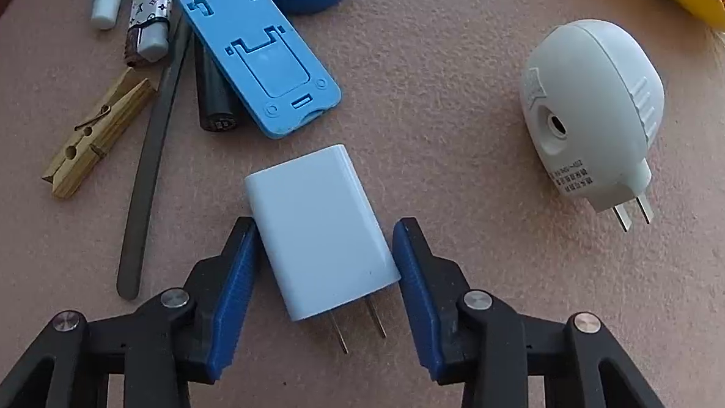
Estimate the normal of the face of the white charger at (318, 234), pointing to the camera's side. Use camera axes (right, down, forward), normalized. (0.10, -0.23, -0.97)
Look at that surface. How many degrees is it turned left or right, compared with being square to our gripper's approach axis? 0 degrees.
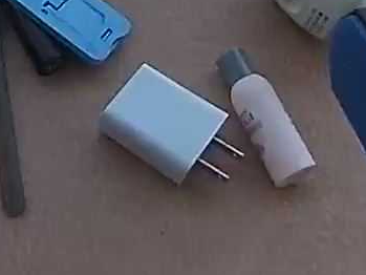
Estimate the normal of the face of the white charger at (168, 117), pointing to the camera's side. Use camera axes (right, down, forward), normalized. (0.16, -0.37, -0.92)
